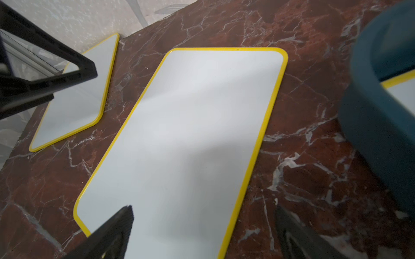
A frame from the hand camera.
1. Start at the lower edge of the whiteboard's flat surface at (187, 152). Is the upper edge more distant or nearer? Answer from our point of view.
more distant
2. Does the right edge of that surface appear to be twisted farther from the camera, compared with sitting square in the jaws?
no
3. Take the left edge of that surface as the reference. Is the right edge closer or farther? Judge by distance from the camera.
closer
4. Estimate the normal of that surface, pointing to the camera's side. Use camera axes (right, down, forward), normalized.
x=-0.32, y=-0.43, z=-0.85
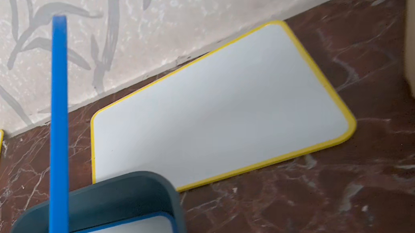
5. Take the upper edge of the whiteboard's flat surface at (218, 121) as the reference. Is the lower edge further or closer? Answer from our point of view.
closer
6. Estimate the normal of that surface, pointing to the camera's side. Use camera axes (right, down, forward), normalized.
x=-0.22, y=-0.63, z=-0.74
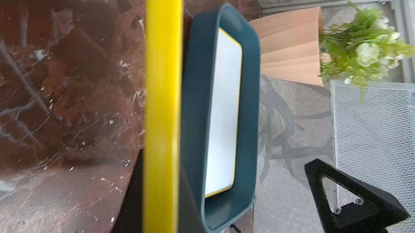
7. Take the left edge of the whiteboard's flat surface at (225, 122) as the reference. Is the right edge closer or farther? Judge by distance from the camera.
farther
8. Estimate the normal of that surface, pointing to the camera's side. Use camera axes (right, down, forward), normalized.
x=0.87, y=0.15, z=-0.46
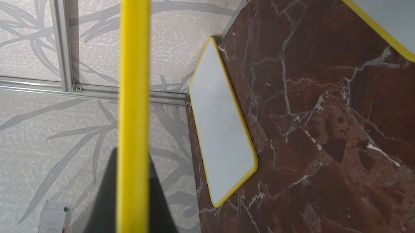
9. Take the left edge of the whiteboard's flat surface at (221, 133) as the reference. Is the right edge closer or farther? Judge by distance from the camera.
closer
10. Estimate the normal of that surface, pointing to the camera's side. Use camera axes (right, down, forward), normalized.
x=-0.92, y=-0.03, z=-0.39
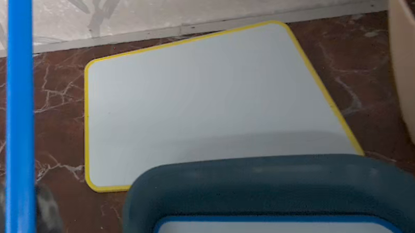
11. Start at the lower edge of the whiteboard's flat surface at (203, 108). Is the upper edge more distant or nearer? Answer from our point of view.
more distant
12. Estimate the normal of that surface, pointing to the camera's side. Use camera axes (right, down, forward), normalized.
x=-0.10, y=-0.52, z=-0.85
